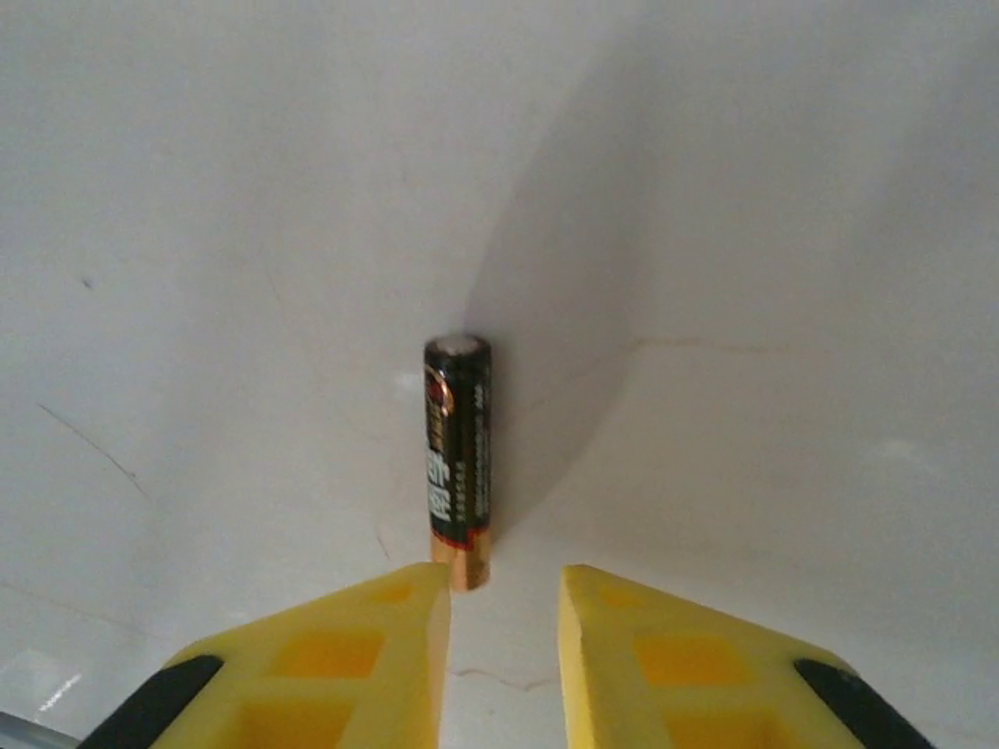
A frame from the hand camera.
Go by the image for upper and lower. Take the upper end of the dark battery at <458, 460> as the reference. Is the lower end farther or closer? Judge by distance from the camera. Farther
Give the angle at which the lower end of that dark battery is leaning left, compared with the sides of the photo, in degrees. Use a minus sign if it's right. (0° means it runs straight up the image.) -2
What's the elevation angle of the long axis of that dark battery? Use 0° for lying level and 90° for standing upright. 3°
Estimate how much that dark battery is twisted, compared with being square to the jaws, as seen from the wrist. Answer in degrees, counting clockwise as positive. 0
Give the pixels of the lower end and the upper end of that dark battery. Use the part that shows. <462, 592> and <454, 334>
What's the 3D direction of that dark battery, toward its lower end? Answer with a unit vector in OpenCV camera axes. (0.00, 0.90, 0.43)
